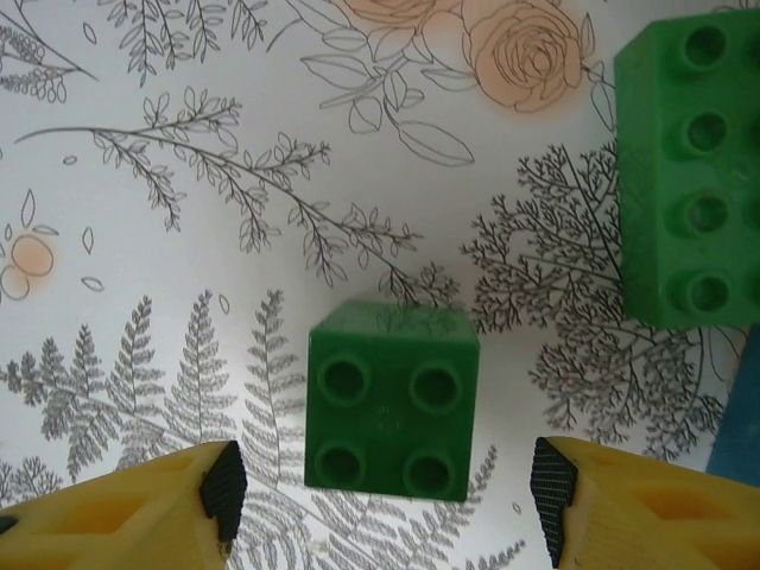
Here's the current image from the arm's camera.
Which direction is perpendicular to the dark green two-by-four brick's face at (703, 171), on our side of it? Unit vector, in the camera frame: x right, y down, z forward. x=-0.21, y=0.11, z=-0.97
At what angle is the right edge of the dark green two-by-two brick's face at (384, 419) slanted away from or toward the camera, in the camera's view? Toward by 5 deg.
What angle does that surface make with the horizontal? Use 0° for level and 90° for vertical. 5 deg.
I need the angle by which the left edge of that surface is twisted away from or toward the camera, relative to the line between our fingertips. Away by 5 deg.
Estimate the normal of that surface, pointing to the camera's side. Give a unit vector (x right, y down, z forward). x=-0.10, y=0.03, z=-0.99
